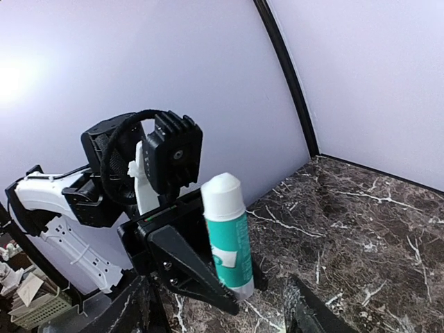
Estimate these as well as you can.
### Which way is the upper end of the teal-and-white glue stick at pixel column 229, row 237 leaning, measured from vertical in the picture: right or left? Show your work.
Ends: upper column 219, row 173; lower column 239, row 300
Result: Left

